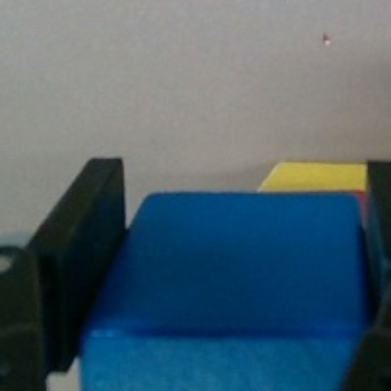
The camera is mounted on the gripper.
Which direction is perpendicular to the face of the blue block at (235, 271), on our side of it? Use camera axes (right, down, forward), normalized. x=-0.04, y=-0.89, z=-0.45
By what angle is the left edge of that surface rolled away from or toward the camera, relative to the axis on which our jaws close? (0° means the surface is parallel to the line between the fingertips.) 1 degree toward
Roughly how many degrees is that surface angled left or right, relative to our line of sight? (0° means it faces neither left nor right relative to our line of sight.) 3 degrees left
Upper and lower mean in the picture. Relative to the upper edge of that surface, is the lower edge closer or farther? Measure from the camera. closer
